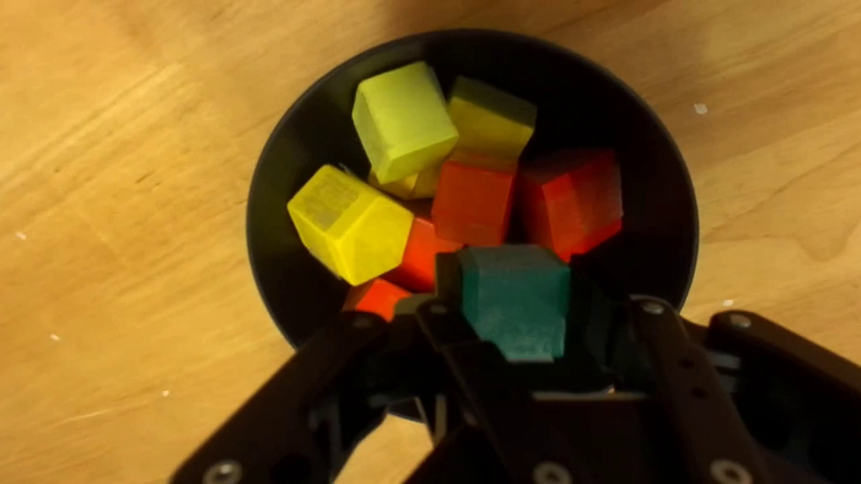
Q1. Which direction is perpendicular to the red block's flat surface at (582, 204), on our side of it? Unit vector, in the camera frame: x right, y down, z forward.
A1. x=0.44, y=0.23, z=-0.87

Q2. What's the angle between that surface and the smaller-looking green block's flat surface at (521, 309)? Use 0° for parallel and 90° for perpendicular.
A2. 19 degrees

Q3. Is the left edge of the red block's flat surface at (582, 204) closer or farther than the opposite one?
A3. Closer

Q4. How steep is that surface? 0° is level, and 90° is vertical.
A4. 34 degrees

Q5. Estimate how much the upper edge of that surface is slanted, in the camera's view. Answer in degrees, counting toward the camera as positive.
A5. 13

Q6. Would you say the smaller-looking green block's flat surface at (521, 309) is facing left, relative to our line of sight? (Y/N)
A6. N

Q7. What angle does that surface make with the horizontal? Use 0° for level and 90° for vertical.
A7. 24 degrees

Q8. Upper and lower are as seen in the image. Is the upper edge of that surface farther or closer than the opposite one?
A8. Closer

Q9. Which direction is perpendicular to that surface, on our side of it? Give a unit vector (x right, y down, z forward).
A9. x=0.15, y=0.13, z=-0.98

